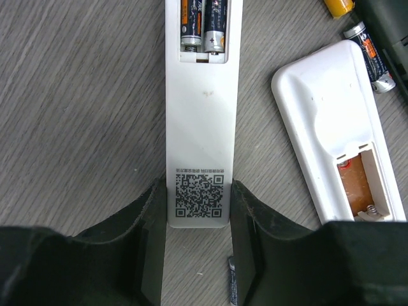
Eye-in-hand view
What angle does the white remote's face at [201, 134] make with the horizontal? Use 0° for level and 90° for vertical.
3 degrees

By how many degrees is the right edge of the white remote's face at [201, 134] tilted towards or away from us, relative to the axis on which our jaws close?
away from us by 2 degrees

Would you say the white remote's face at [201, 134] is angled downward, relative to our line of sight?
yes

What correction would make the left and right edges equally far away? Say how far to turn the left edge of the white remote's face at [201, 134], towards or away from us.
turn it away from us by 2 degrees

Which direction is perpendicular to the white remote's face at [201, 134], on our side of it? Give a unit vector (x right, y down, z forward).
[0.05, 0.22, -0.97]

